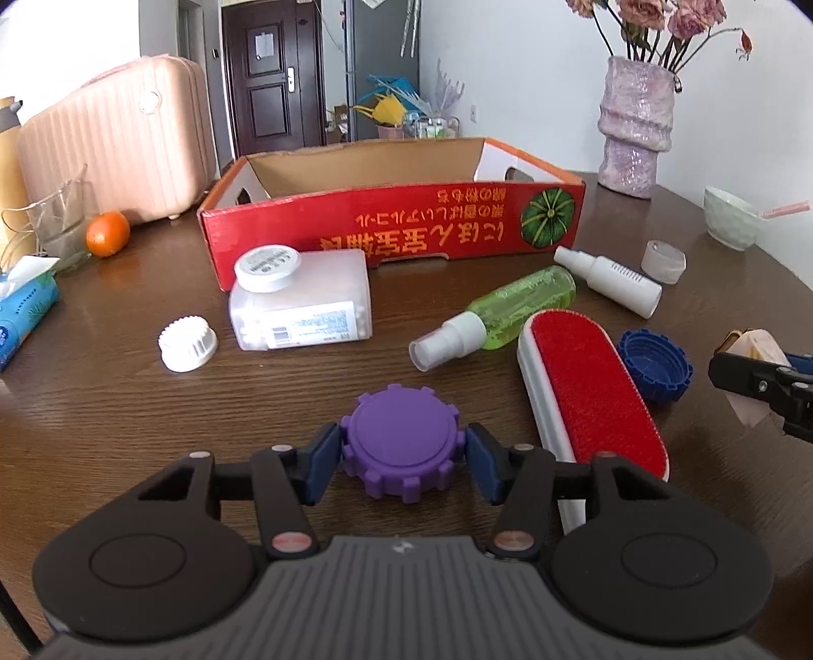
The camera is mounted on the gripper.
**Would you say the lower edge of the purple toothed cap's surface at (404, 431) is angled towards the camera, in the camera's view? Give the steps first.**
Normal (right, down, forward): [-0.03, -0.75, -0.66]
Result: Yes

